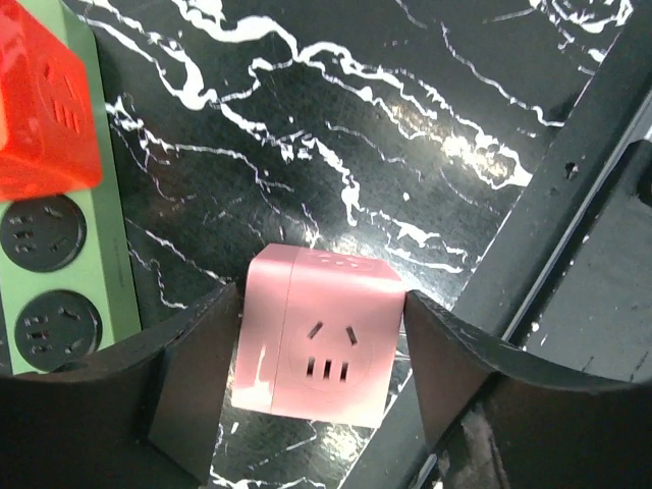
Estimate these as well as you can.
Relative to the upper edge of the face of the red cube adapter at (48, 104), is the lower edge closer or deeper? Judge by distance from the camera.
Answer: Closer.
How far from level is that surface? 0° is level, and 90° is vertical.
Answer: 89°.
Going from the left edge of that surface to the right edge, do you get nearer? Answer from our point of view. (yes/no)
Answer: No.
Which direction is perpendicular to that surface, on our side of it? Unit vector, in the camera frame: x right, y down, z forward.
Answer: (0.98, -0.16, 0.08)
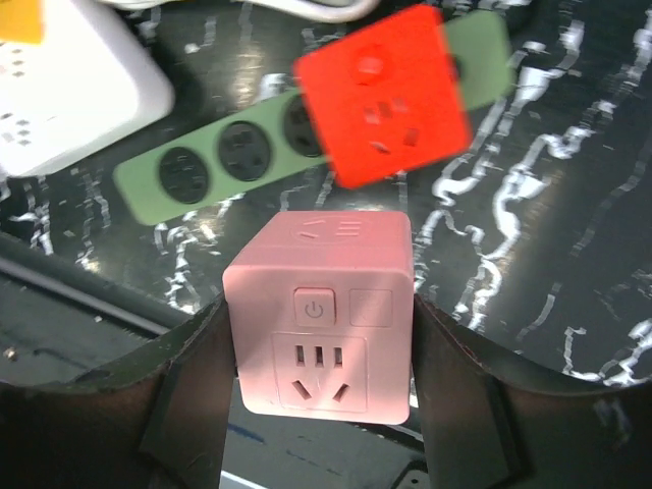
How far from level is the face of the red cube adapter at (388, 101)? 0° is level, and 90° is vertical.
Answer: 1°.
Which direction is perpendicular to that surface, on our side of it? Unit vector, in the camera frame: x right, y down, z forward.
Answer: (-0.15, 0.38, -0.91)
